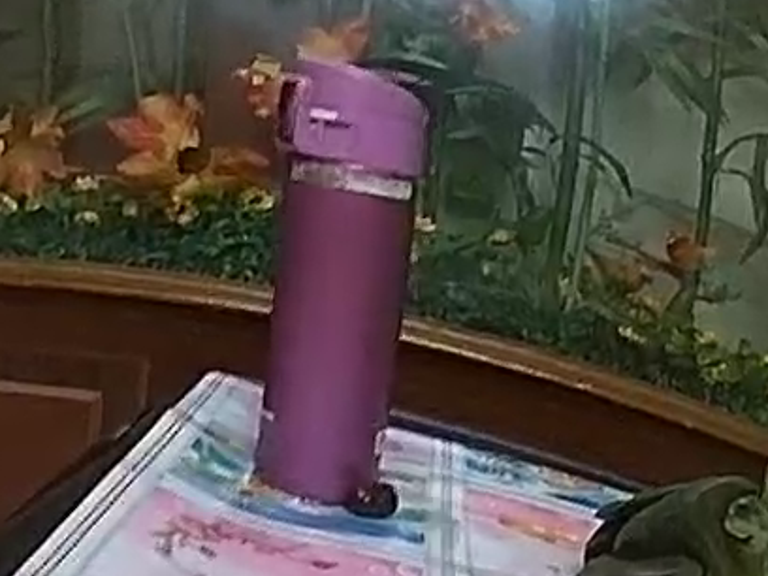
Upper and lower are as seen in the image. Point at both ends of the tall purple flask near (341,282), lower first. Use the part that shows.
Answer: (304,502) and (368,64)
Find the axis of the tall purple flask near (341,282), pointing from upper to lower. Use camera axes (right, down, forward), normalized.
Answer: x=-0.20, y=0.97, z=0.11
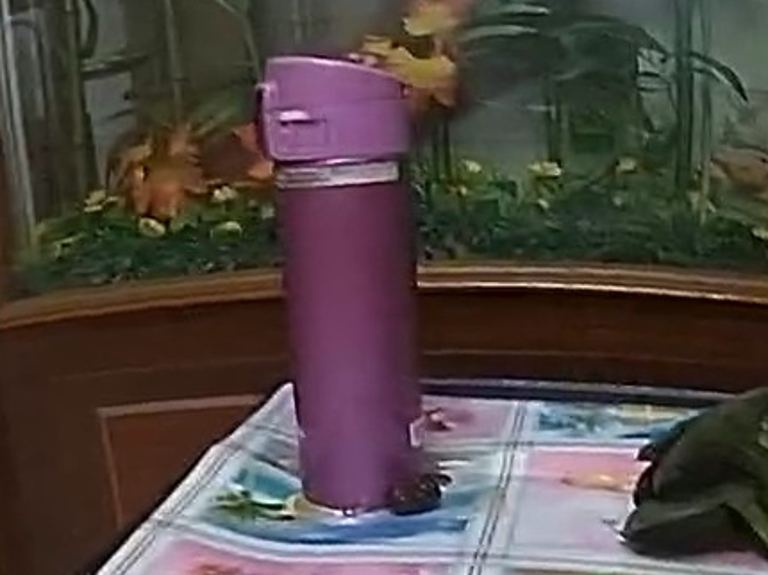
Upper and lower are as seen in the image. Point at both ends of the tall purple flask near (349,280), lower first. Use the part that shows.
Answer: (364,511) and (334,53)
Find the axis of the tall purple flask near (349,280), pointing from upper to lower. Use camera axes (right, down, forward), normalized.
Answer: x=0.05, y=0.98, z=0.17
